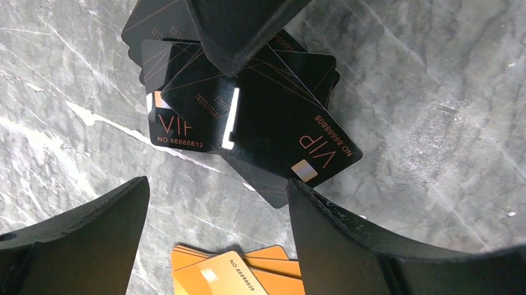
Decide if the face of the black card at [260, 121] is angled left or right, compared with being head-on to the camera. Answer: Left
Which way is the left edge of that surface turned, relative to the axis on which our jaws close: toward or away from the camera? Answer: Away
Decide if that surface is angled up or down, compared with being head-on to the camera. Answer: Down
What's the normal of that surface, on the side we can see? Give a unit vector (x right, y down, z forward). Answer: [-0.16, 0.38, -0.91]
